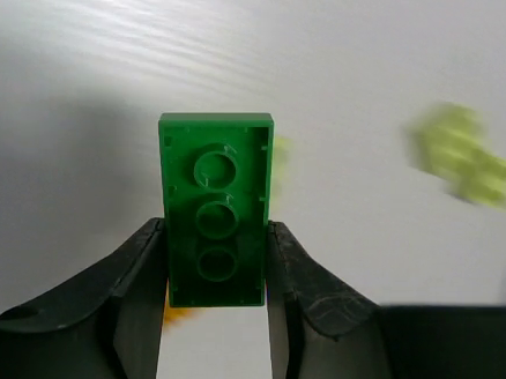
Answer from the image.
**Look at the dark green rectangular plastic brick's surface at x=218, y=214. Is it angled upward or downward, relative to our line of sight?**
down

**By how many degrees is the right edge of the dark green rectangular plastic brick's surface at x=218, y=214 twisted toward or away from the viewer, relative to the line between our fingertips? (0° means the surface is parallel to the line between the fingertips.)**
away by 6°

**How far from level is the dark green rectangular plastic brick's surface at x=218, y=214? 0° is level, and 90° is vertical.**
19°

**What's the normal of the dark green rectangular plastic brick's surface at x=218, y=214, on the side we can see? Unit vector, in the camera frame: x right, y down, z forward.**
x=0.12, y=0.42, z=-0.90

